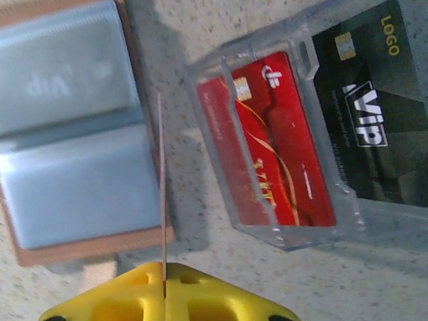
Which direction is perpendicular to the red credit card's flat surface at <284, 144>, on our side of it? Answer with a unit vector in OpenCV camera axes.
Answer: [-0.54, 0.32, -0.78]
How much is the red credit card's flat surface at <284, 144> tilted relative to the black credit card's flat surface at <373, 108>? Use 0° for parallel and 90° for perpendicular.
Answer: 22 deg
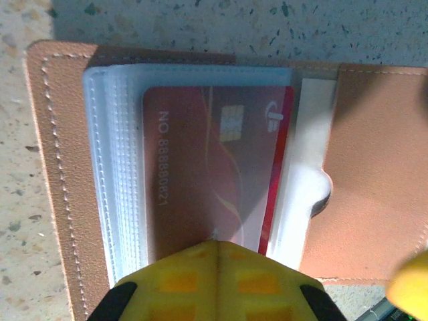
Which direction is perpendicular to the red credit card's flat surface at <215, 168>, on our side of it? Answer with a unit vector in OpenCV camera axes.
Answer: [0.55, 0.32, -0.77]
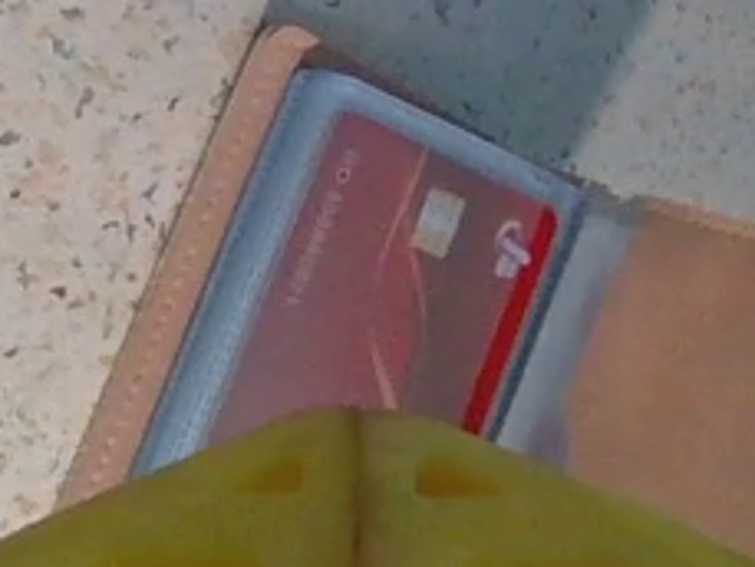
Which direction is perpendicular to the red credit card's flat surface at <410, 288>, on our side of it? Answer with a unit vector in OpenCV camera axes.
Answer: [0.51, 0.21, -0.84]
